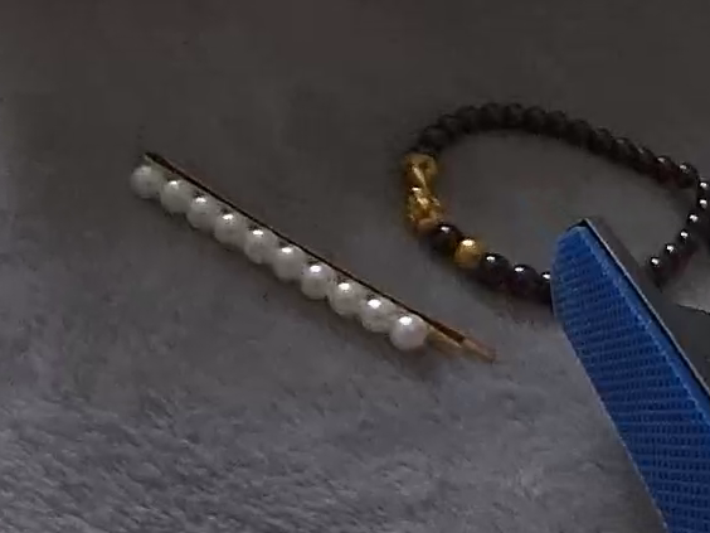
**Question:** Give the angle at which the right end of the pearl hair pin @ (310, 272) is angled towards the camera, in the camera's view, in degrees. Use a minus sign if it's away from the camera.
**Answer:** 6

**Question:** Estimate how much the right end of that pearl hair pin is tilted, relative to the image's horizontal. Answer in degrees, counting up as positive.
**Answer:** -30

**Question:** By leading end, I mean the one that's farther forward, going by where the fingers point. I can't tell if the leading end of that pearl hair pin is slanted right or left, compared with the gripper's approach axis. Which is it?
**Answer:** Left

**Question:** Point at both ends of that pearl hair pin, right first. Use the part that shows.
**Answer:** (487, 370) and (135, 166)

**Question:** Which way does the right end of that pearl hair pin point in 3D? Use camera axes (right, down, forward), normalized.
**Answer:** [0.87, 0.50, -0.05]

